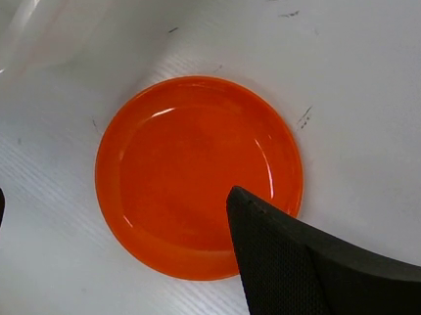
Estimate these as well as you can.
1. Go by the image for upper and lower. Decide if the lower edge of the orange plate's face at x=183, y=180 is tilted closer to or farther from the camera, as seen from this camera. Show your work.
Normal (right, down, forward): x=-0.04, y=0.09, z=-1.00
Result: Farther.
